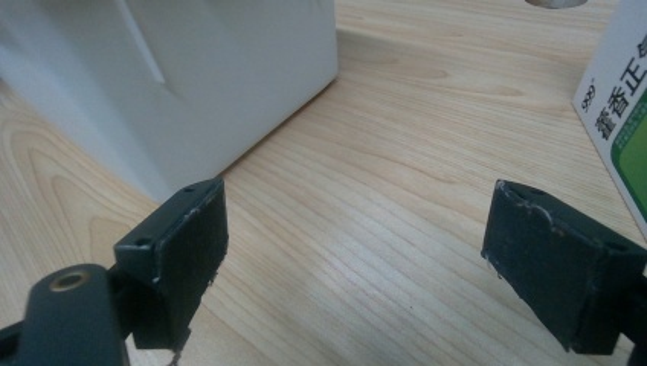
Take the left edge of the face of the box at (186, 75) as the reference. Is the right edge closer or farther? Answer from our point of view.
Farther
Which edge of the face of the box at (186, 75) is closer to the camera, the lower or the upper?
Upper
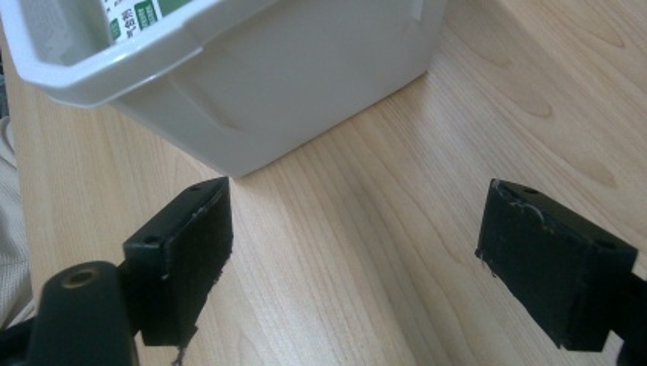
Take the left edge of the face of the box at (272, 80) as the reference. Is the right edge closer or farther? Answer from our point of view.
Farther
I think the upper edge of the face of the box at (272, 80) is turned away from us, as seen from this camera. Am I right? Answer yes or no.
No
